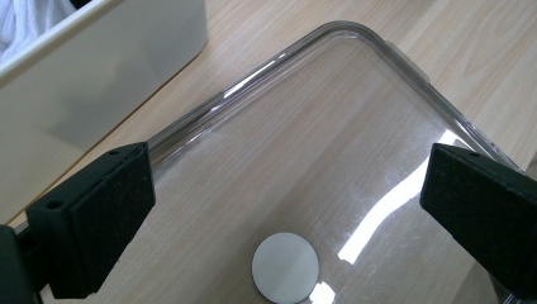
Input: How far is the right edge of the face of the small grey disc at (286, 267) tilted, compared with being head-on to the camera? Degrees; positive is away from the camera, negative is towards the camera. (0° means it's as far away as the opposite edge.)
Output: 8
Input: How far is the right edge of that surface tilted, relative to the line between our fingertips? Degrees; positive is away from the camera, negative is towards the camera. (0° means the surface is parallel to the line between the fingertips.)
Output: 4
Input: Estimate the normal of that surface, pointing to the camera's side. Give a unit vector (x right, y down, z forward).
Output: [0.07, -0.29, -0.96]
